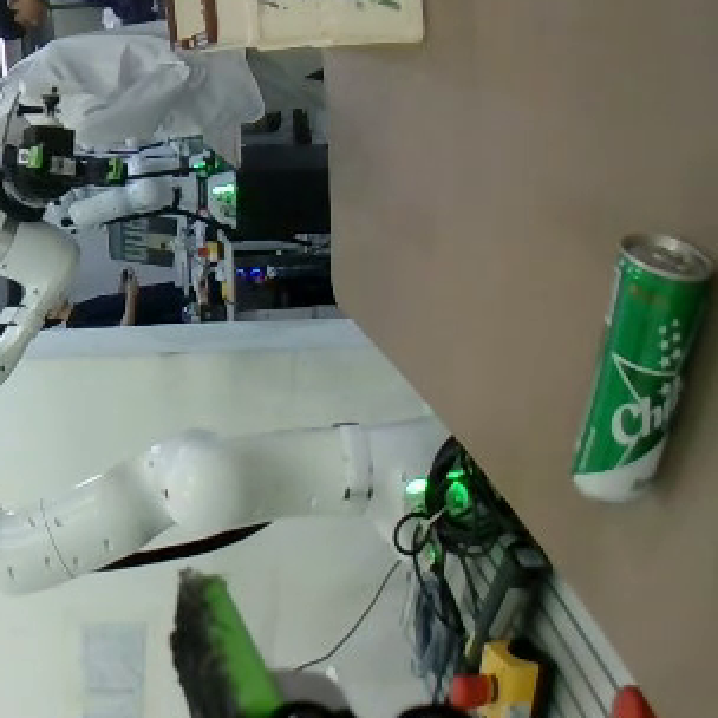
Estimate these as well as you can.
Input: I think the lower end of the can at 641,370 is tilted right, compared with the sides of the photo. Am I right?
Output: No
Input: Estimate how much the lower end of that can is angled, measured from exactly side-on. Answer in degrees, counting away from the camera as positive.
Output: 21
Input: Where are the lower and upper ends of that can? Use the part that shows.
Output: 600,501 and 671,237
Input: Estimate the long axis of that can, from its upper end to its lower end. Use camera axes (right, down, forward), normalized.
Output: x=-0.14, y=0.90, z=0.41
